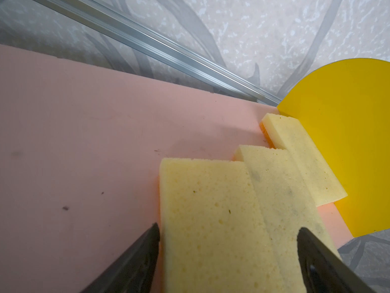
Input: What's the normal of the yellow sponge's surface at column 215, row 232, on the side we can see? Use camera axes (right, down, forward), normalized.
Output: (0.29, -0.59, -0.75)
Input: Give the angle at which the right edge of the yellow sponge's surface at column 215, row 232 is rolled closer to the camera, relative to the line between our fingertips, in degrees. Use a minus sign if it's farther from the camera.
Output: -25
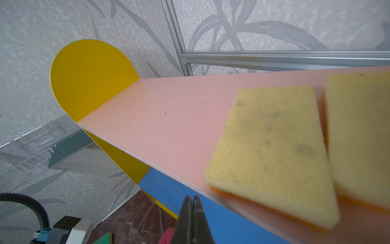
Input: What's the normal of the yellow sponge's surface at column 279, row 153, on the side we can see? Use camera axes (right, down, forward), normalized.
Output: (-0.28, -0.74, -0.60)
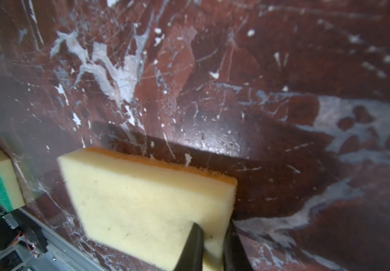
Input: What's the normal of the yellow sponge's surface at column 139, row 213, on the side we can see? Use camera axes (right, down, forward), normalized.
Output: (-0.41, 0.32, -0.86)
